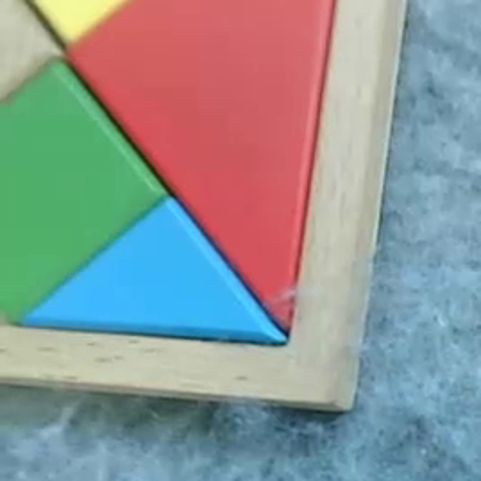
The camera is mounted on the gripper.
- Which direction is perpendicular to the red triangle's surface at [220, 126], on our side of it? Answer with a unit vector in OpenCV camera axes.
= [-0.42, -0.34, -0.84]
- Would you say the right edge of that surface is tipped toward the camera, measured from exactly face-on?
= yes
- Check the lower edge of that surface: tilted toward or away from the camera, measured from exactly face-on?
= toward the camera
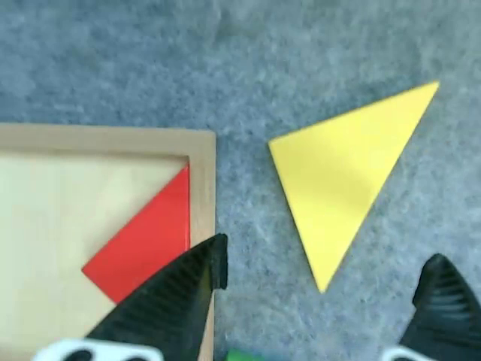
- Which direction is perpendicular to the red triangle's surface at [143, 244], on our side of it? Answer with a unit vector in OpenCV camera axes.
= [-0.08, 0.14, -0.99]
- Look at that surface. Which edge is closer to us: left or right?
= the right edge
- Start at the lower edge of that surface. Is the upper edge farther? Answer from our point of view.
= no
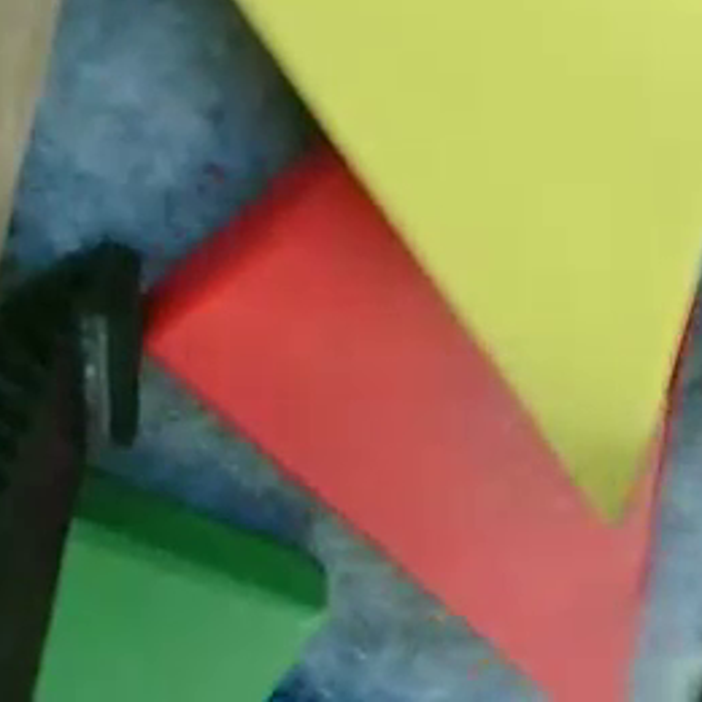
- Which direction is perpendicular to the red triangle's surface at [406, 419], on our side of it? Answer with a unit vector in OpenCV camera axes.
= [0.04, 0.60, -0.80]
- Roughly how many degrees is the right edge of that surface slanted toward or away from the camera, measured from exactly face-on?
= 5° away from the camera
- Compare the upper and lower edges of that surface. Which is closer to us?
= the upper edge
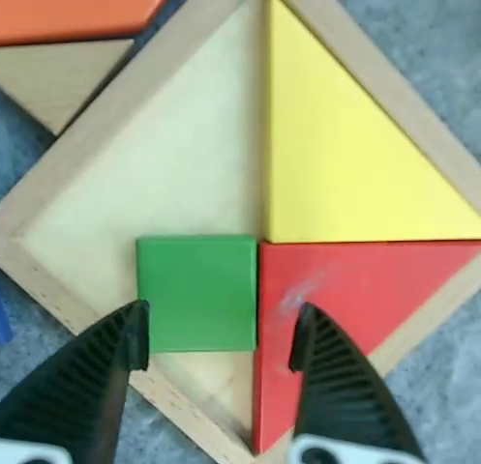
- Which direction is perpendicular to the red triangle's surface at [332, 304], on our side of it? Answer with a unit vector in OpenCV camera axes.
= [0.19, 0.16, -0.97]
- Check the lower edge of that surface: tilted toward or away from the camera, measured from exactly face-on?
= away from the camera
